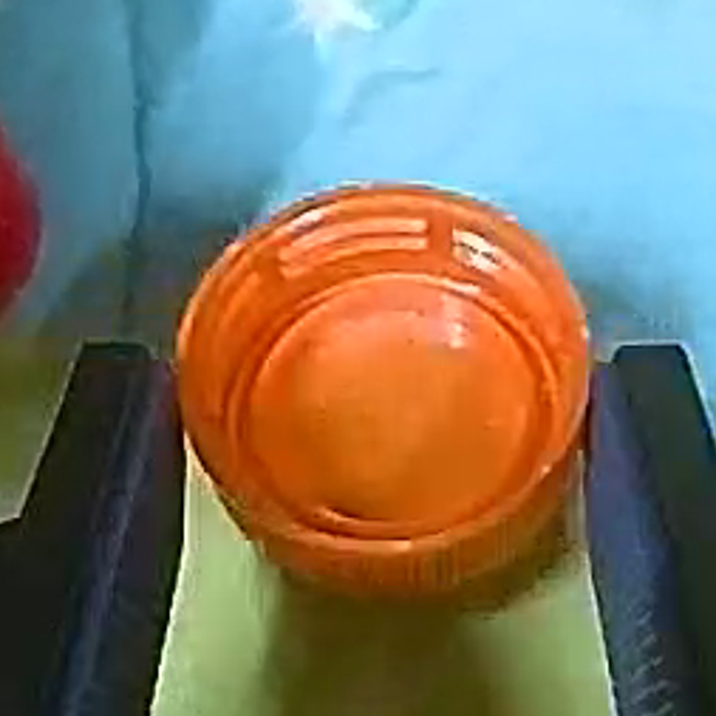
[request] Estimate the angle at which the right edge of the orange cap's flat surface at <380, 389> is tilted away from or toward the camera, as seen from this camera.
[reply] 4° toward the camera.
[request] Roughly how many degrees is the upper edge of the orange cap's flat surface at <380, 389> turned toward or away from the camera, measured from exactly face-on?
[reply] 9° away from the camera.
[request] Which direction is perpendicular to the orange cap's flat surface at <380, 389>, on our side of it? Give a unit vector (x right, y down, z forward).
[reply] [-0.09, -0.18, -0.98]
